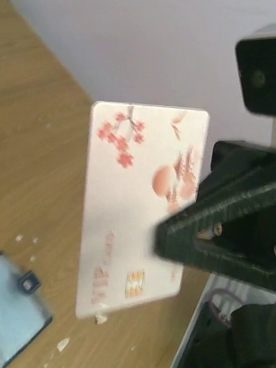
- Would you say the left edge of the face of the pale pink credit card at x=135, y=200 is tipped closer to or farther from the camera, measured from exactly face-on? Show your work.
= Normal (right, down, forward): (0.55, 0.25, -0.80)
Result: Closer
